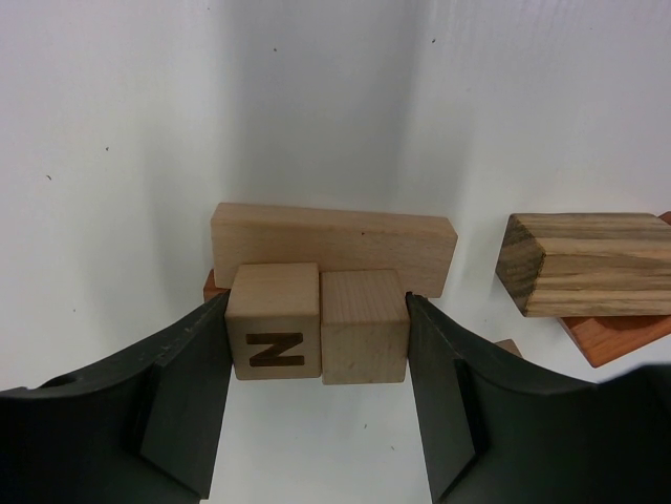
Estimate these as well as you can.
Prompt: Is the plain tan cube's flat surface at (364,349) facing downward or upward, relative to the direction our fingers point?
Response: Up

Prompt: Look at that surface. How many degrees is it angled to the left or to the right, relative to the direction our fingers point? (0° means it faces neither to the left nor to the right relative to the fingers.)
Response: 3° right

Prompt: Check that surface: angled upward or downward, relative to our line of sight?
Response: Down

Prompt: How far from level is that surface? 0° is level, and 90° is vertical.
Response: 1°

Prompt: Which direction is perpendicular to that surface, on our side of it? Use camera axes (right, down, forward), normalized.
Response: (0.04, 0.51, -0.86)

